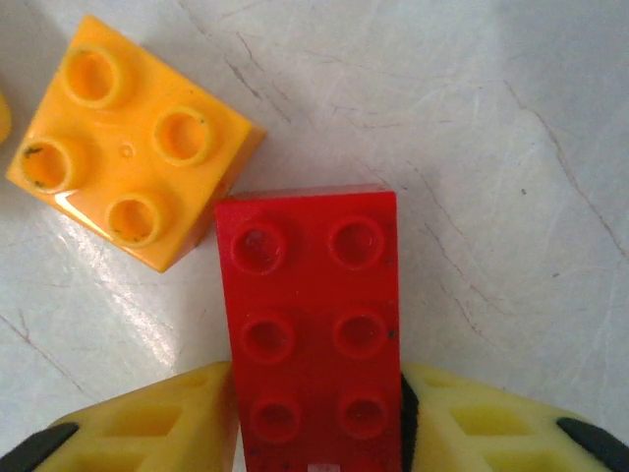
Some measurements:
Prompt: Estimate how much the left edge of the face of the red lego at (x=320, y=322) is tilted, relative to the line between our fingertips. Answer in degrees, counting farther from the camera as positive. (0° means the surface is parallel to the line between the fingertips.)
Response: -1

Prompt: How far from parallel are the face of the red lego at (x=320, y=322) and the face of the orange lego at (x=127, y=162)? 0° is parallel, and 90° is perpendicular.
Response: 2 degrees.

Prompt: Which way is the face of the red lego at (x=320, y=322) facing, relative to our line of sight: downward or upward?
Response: Downward.

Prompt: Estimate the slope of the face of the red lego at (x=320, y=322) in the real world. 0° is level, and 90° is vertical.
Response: 0 degrees.

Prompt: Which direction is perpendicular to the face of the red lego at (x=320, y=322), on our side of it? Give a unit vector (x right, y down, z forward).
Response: (0.01, 0.20, -0.98)

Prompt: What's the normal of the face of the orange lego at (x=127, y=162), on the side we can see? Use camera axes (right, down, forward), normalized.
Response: (-0.01, 0.18, -0.98)

